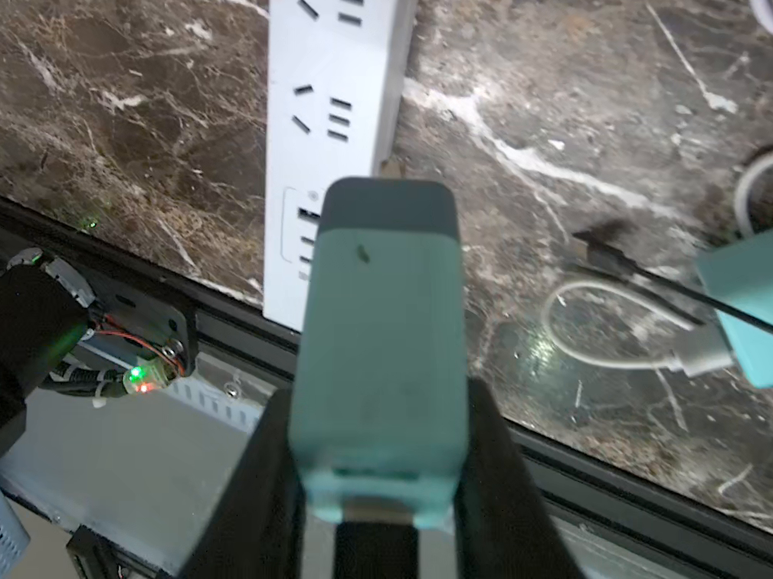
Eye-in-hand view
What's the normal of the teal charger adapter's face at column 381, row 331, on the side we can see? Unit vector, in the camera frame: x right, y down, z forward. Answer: (0.02, -0.44, -0.90)
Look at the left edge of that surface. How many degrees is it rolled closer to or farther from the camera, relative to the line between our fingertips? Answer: 0°
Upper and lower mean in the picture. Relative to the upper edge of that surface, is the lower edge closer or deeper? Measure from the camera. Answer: closer
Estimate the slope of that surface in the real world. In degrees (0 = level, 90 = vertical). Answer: 75°
